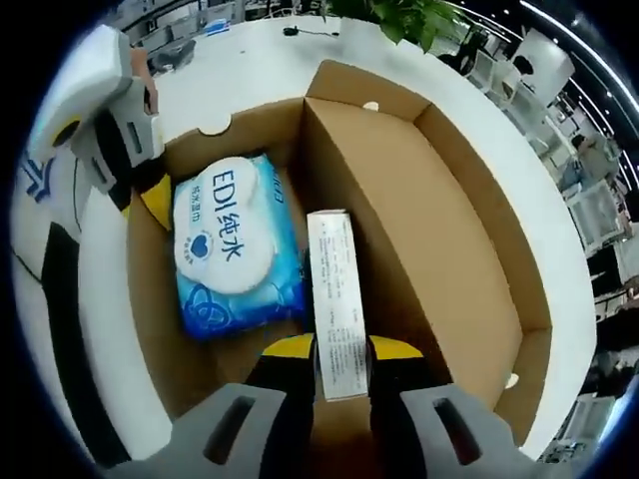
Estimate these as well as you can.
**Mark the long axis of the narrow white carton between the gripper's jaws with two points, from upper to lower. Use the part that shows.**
[328, 210] and [347, 399]

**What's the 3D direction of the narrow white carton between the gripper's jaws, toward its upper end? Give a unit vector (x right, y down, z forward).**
x=-0.07, y=-0.93, z=0.37

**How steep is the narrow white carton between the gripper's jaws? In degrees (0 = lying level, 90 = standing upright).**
1°

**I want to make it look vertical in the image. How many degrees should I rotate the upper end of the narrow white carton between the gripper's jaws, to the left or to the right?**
turn it to the right by 6°

